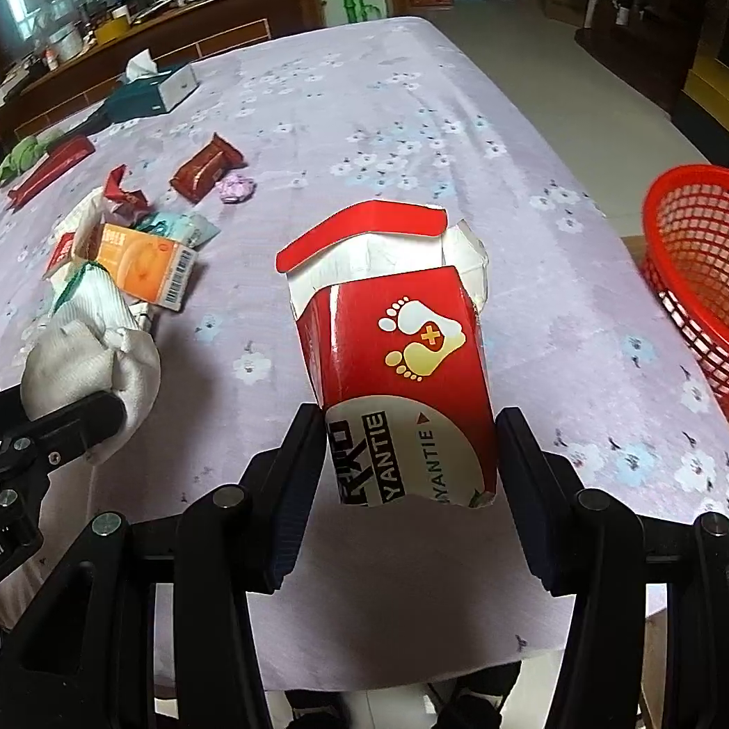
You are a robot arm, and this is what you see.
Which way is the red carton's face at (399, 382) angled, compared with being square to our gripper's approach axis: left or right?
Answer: right
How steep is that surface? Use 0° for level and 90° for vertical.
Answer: 29°
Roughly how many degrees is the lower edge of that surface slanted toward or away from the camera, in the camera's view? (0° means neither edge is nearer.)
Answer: toward by 2°
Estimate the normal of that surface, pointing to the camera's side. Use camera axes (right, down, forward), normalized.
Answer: [0.03, -0.08, -1.00]
